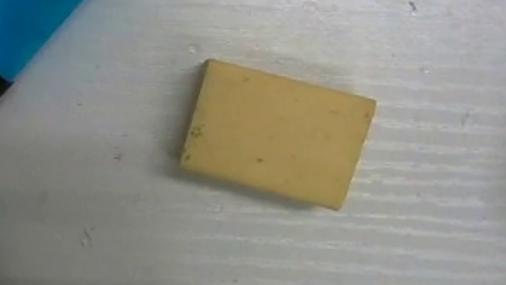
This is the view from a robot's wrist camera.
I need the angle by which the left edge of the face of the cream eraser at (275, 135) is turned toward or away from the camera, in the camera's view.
toward by 10 deg
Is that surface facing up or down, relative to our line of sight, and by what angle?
down by 7 deg
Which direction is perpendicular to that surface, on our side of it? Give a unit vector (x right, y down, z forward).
(0.14, 0.12, -0.98)
